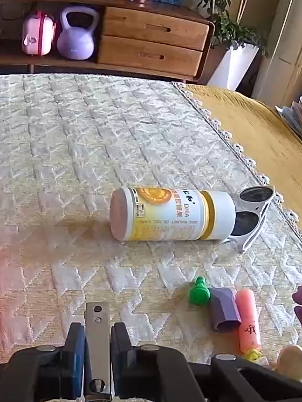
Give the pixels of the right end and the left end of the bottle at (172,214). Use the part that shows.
(235,217) and (109,213)
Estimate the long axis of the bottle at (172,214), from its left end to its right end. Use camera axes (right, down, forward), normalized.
x=0.94, y=0.03, z=0.34
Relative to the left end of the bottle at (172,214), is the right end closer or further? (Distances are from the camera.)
Further
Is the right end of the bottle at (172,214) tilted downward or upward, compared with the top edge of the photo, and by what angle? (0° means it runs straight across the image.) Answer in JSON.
{"direction": "down", "degrees": 2}
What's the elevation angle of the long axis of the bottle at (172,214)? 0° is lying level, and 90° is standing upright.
1 deg
